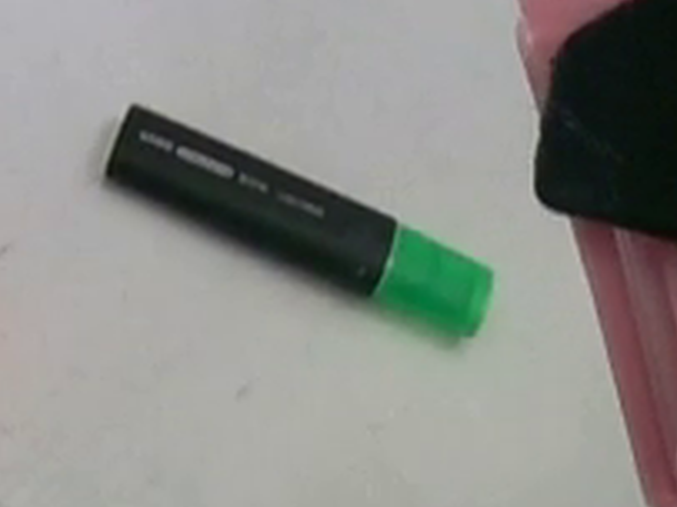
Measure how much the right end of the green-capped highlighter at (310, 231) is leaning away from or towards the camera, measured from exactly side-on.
6 degrees away from the camera
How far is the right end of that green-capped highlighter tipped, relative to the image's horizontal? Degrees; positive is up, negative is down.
-25
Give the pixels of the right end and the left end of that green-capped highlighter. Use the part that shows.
(487, 312) and (112, 140)
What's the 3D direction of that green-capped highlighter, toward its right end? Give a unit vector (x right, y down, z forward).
x=0.91, y=0.40, z=0.13
